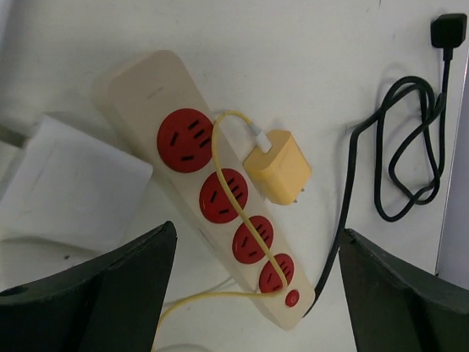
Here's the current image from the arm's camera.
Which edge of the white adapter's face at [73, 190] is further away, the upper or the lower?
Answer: Lower
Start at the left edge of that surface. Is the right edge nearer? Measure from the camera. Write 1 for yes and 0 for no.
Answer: 0
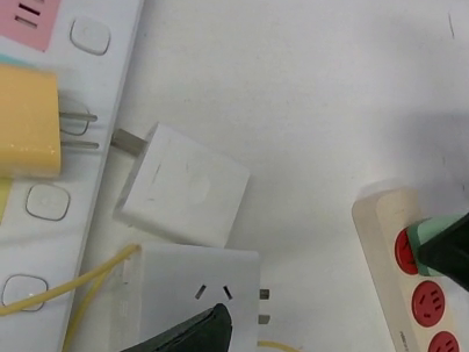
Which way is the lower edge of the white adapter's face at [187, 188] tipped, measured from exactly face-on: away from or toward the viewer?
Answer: Toward
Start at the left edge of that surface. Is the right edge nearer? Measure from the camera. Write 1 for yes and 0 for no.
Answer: 0
